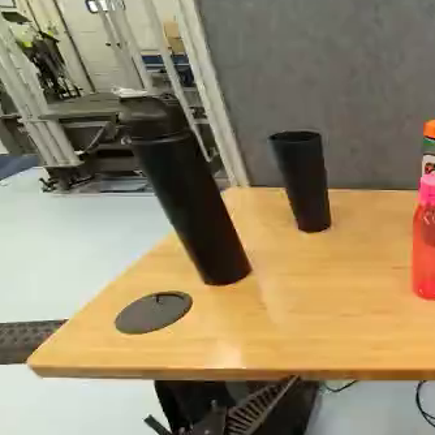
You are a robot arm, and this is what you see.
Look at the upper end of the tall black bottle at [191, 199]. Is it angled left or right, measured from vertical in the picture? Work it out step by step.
Ends: upper [138, 95]; lower [234, 281]
Result: left
